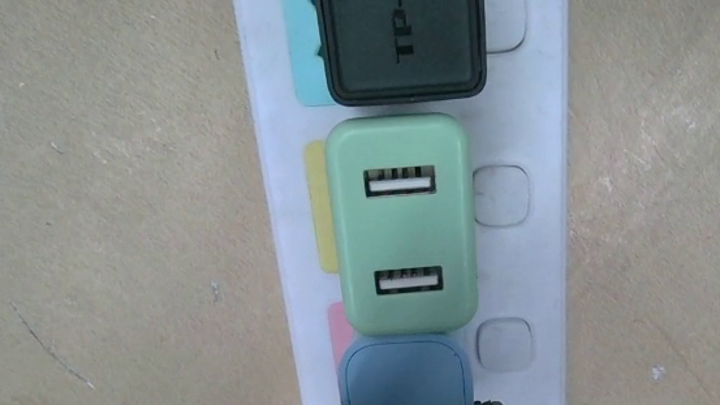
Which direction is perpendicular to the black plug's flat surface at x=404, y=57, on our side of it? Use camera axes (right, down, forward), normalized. x=-0.09, y=0.21, z=-0.97
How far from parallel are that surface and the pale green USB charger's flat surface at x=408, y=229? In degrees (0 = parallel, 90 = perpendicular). 4°
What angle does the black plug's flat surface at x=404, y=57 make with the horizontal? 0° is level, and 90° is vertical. 3°
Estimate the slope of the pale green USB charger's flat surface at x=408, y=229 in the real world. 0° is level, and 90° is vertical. 2°
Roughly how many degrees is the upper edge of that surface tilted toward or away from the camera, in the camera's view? 10° toward the camera
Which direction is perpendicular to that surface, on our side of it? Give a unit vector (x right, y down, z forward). x=-0.11, y=0.13, z=-0.99
